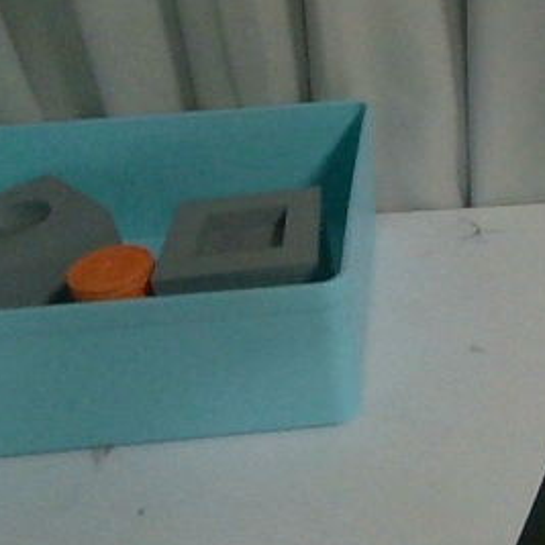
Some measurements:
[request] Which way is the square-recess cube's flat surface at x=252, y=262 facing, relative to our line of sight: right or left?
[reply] left
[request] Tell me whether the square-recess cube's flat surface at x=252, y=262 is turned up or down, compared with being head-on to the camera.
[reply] up
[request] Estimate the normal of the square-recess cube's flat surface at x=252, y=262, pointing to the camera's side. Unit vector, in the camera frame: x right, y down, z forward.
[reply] [-0.17, -0.82, -0.55]
